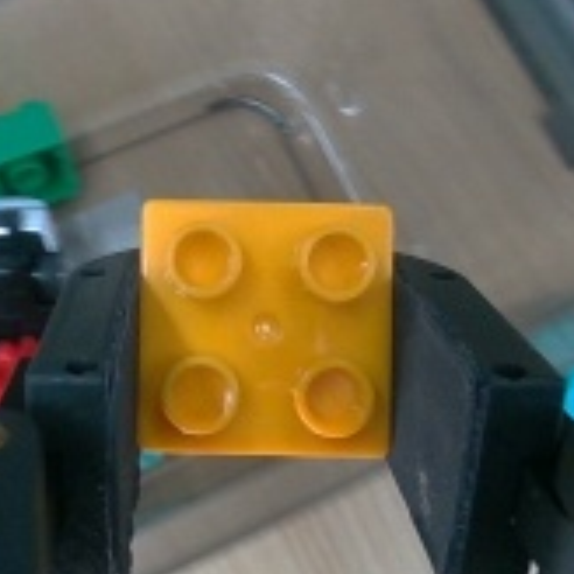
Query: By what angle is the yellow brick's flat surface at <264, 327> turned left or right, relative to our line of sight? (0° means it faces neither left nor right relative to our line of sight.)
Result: Right by 3 degrees
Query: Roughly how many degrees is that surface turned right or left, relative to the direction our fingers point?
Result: Left by 3 degrees
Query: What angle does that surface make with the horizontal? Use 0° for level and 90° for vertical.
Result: 11 degrees
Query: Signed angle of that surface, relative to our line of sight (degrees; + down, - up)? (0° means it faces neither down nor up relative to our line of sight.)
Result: -1
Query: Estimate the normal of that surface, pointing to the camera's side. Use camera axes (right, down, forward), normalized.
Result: (0.08, -0.06, -0.99)
